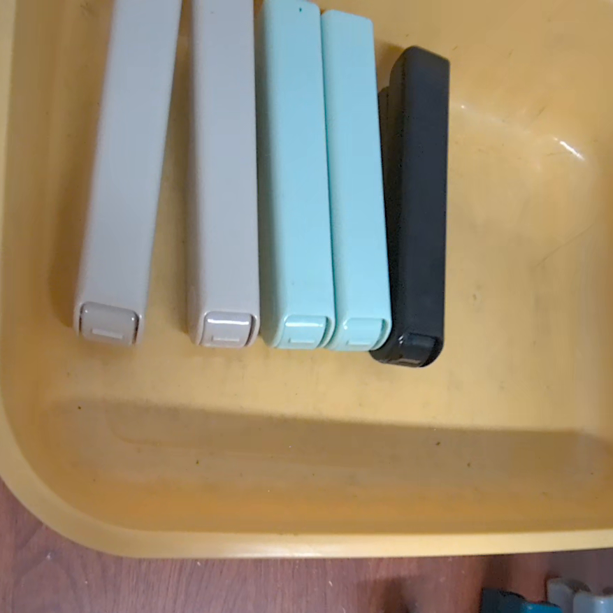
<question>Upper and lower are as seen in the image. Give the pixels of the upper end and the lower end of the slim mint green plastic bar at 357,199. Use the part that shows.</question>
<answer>346,6 and 365,351</answer>
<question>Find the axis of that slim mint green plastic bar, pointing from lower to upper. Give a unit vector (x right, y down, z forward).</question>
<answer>(-0.06, -0.96, 0.26)</answer>
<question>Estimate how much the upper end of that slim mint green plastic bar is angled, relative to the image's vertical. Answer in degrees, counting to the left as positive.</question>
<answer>3</answer>
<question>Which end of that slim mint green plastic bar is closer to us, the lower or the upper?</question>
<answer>the lower end</answer>
